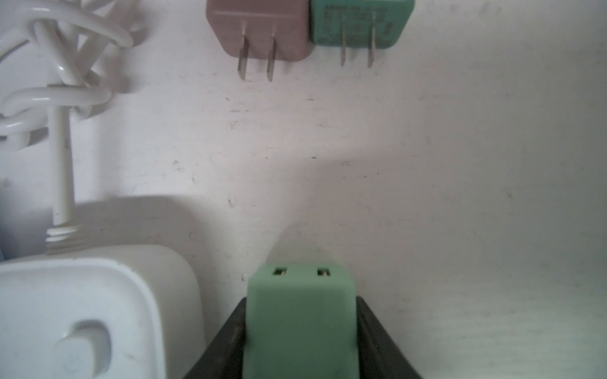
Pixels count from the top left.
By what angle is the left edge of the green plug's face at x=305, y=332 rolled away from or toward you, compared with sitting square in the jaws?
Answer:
1° away
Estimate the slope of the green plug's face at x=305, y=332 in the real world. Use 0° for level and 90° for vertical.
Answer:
5°
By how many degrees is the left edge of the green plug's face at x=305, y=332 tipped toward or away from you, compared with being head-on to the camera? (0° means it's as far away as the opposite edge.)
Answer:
1° toward
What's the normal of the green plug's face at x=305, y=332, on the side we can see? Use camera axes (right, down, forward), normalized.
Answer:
(0.00, -0.13, -0.99)
